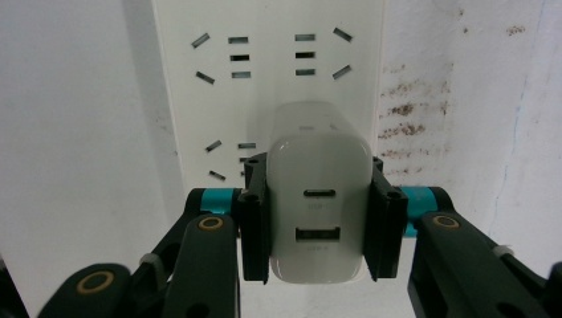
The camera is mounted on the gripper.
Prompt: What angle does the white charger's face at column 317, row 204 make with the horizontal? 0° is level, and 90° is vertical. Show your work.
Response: Normal (right, down, forward): (0.04, 0.32, -0.95)
Up: (0.00, 0.33, -0.94)
Result: 3°

